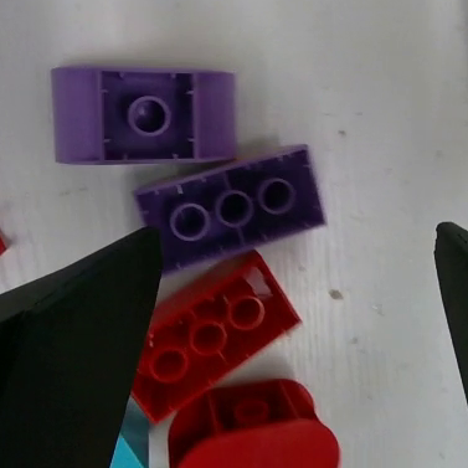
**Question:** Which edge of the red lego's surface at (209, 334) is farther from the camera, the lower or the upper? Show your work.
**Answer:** Normal (right, down, forward): x=0.11, y=0.11, z=-0.99
Result: the lower edge

